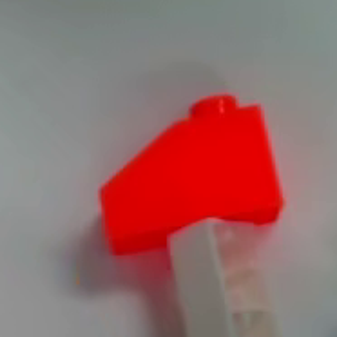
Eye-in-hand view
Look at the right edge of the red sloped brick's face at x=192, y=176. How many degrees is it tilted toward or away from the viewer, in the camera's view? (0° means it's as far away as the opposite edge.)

4 degrees toward

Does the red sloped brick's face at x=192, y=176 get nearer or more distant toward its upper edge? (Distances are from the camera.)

more distant

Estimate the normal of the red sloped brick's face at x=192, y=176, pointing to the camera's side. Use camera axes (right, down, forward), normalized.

x=-0.08, y=-0.22, z=-0.97

